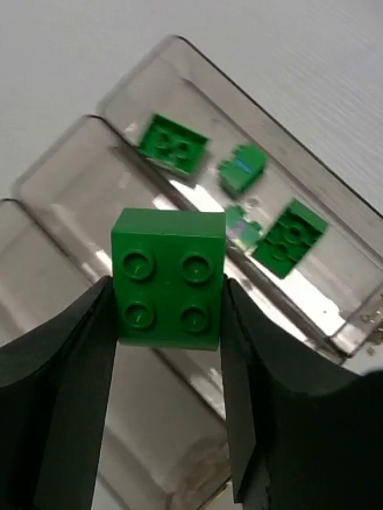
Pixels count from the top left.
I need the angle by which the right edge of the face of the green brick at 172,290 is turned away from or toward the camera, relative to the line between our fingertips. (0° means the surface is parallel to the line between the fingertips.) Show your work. Normal (right, down, forward): (-0.03, 0.35, -0.94)
Line between the fingertips: (1.00, 0.01, 0.01)
Result: 2° toward.
